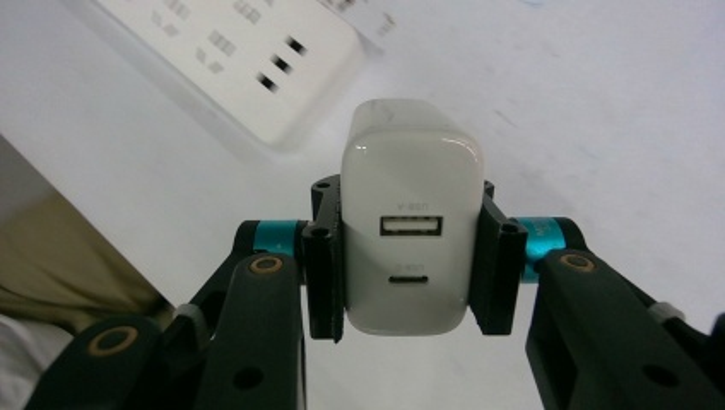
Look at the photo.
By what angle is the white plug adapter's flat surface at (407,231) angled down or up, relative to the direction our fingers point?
0 degrees
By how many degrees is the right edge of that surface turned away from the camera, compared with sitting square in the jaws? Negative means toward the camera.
0
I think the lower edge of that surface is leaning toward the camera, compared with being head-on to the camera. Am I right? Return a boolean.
false
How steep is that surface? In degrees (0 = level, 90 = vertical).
23 degrees
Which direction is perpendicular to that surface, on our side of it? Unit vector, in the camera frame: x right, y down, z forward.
x=0.01, y=0.32, z=-0.95
